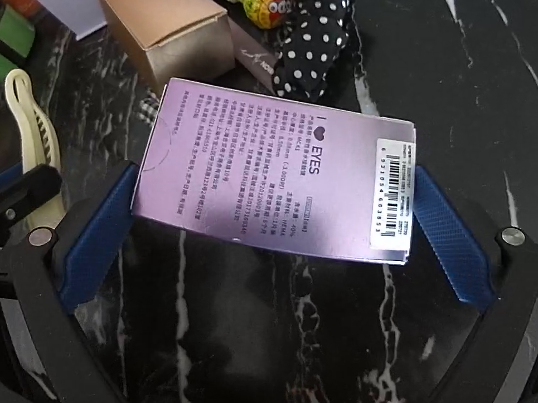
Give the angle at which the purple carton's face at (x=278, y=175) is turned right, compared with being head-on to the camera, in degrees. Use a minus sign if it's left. 1
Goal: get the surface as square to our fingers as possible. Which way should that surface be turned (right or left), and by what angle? turn it left by 1°
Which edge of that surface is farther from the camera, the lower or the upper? upper
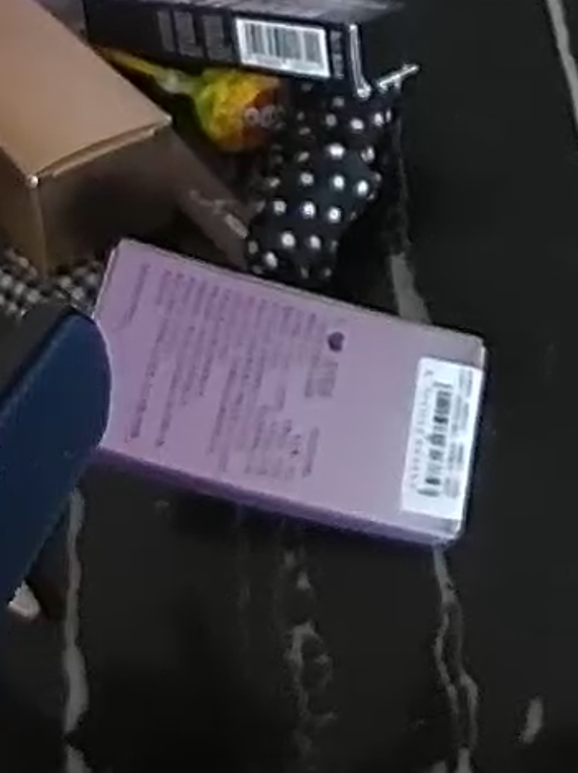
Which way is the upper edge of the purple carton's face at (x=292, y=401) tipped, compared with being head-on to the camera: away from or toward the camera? away
